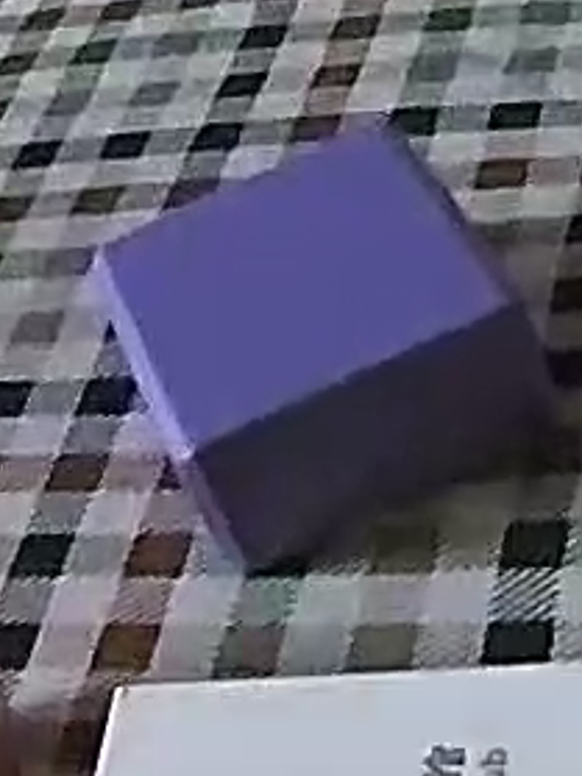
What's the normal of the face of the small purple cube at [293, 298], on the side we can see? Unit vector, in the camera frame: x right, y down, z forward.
(-0.27, -0.68, -0.68)
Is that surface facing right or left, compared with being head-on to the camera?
Left
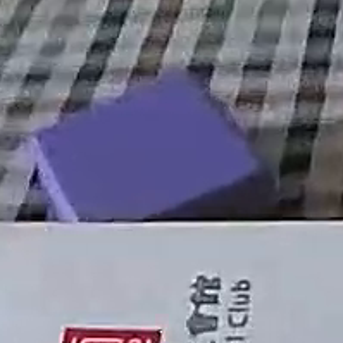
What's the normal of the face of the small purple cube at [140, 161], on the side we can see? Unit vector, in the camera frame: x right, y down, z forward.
(-0.20, -0.73, -0.66)
